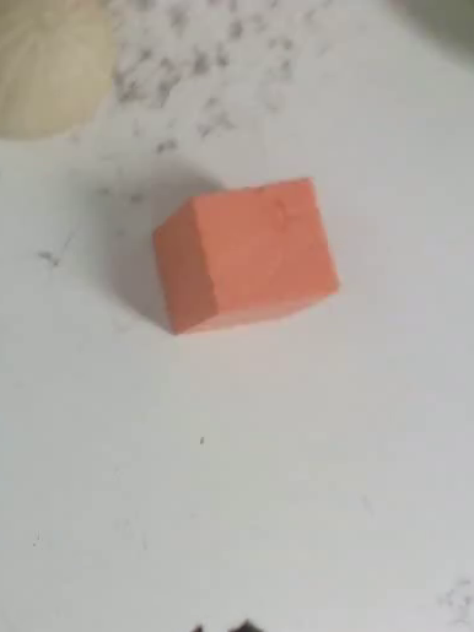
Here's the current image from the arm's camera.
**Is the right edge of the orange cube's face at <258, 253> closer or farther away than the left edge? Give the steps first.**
Normal (right, down, forward): x=0.39, y=-0.24, z=-0.89
Result: farther away

